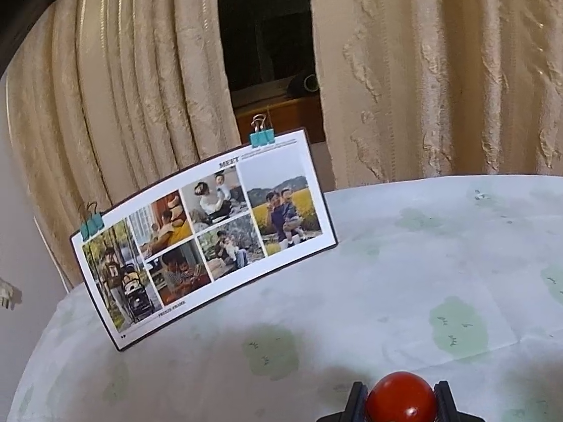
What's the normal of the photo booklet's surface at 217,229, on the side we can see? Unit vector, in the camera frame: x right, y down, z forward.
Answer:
x=0.17, y=0.00, z=-0.99
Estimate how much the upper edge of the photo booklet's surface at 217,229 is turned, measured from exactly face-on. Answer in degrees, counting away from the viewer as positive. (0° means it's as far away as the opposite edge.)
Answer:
-3
